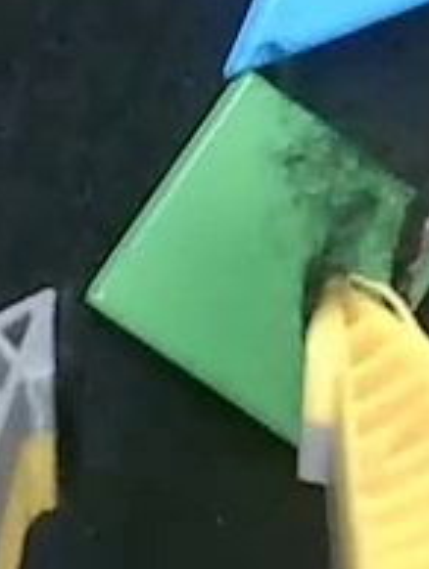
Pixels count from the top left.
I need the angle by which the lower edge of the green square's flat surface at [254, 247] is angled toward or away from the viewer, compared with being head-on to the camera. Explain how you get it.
Normal (right, down, forward): x=0.17, y=0.06, z=-0.98
Result: 2 degrees away.
